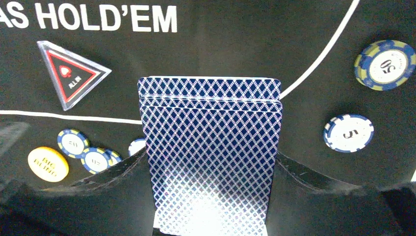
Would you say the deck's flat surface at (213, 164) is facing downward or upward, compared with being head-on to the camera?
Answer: down
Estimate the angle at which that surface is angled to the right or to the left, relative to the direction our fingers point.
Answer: 7° left
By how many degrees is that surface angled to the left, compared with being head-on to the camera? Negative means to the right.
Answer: 7
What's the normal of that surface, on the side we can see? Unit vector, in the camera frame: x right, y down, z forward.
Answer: x=-0.12, y=0.34, z=-0.93
